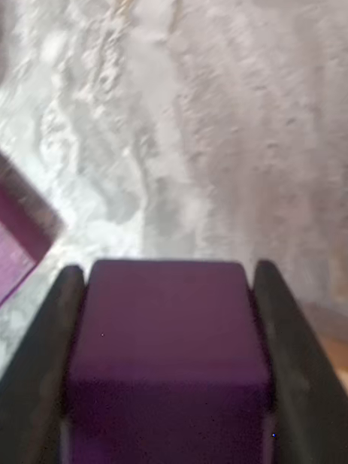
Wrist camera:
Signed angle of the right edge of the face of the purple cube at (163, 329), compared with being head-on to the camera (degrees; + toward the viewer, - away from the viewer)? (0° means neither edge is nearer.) 0
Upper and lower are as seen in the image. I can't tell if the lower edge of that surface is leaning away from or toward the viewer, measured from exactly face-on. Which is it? Toward
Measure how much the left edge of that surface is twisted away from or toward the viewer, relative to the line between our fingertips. 0°
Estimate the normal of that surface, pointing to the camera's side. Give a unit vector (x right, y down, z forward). x=0.01, y=-0.87, z=-0.49
